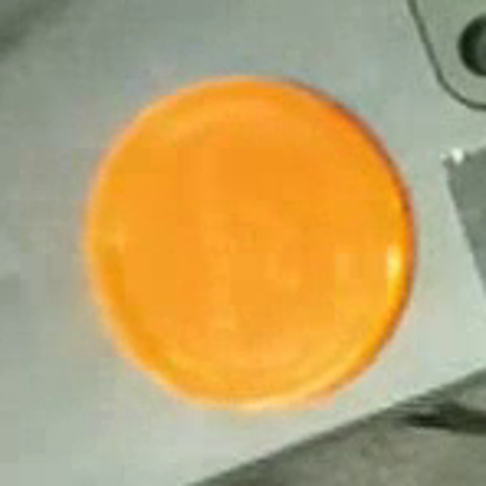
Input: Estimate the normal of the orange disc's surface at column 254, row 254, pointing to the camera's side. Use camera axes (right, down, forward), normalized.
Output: [-0.50, -0.08, -0.86]
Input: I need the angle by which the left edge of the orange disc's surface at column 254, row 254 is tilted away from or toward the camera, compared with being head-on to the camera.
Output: away from the camera by 30°
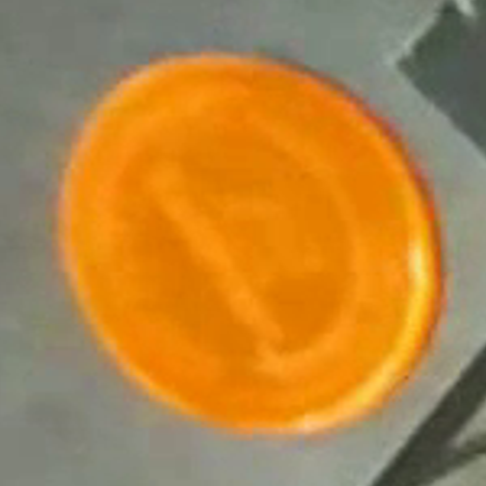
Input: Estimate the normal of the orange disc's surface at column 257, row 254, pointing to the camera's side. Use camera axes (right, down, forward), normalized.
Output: [-0.58, -0.04, -0.82]
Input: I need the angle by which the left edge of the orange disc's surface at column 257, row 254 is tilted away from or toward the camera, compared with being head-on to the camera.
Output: away from the camera by 35°
